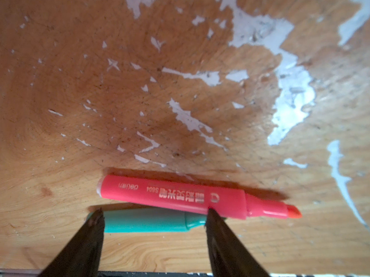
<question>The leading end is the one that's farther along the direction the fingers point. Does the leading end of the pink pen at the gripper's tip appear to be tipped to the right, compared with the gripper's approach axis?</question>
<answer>no</answer>
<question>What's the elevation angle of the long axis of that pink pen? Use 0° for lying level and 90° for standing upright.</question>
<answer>1 degree</answer>
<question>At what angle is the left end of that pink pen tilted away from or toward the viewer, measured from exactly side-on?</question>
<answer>7 degrees away from the viewer</answer>
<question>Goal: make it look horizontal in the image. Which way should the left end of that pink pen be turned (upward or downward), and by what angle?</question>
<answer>turn it 8 degrees downward</answer>
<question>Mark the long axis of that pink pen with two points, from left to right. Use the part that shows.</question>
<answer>(x=97, y=185) and (x=301, y=213)</answer>
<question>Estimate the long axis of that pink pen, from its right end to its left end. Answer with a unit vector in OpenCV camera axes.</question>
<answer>[-0.99, -0.03, 0.12]</answer>
